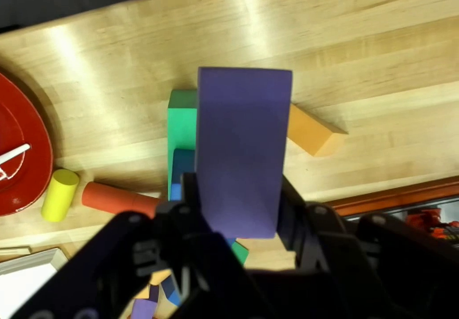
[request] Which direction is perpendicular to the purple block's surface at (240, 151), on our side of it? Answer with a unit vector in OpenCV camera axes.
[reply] (0.08, 0.26, -0.96)
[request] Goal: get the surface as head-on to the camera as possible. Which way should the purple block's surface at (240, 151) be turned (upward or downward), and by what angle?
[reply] turn it upward by 14 deg
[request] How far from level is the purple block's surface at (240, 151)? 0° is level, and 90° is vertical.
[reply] 13 deg
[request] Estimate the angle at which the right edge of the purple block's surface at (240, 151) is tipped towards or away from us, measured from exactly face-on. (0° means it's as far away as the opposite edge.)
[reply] away from us by 7 deg
